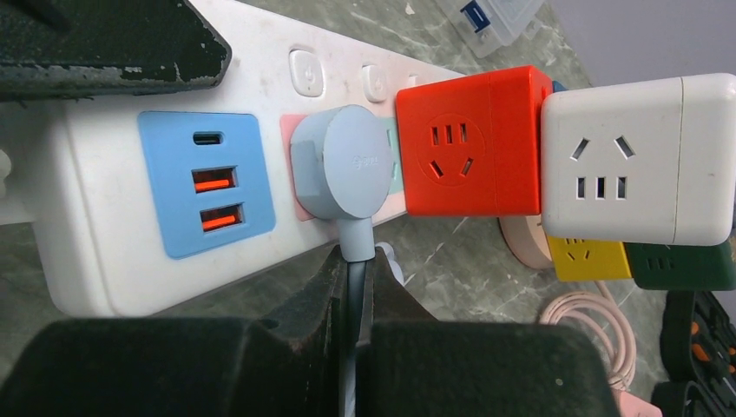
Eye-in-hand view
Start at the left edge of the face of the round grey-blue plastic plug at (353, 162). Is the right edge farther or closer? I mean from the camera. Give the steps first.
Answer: Normal (right, down, forward): [0.72, -0.03, -0.70]
Result: farther
